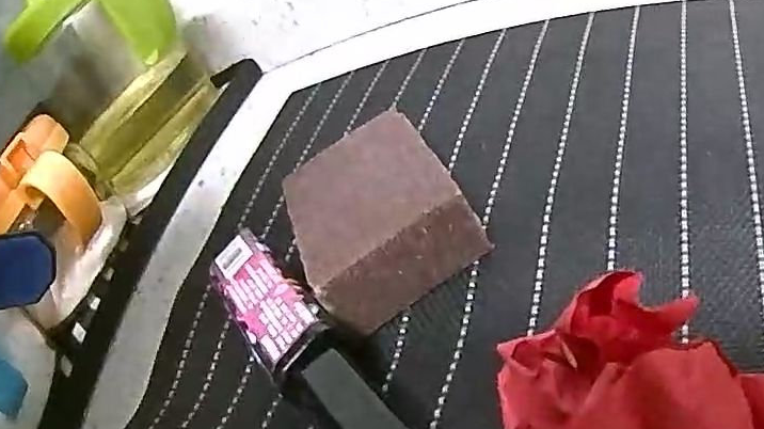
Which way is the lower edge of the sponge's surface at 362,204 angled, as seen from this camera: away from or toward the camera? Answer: toward
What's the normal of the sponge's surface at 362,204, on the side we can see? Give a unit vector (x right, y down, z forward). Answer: x=-0.48, y=-0.68, z=-0.56
